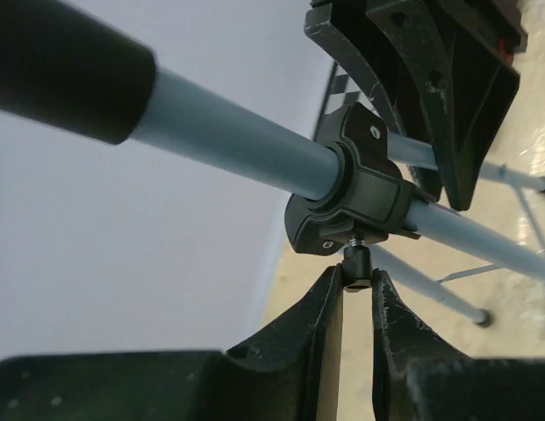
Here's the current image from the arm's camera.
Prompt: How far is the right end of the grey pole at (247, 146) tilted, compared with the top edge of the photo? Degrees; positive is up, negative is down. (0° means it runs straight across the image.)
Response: -22

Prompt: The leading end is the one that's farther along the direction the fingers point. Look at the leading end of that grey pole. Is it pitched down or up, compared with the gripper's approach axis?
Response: down

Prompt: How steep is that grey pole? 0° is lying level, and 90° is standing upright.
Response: 85 deg

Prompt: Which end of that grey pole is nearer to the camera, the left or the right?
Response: left

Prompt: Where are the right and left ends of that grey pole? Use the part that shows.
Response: (335, 181) and (143, 104)

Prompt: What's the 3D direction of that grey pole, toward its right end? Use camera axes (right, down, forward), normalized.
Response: (0.75, 0.20, 0.63)

